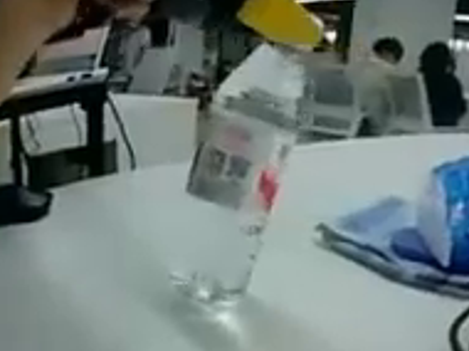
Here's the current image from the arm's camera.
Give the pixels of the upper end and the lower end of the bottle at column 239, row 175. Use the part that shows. column 278, row 47 and column 213, row 306
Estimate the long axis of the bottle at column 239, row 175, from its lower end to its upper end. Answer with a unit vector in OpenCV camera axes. [0.22, -0.95, -0.22]
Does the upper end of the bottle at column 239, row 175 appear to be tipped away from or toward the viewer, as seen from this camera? toward
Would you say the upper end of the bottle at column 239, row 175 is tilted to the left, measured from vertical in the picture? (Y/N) N
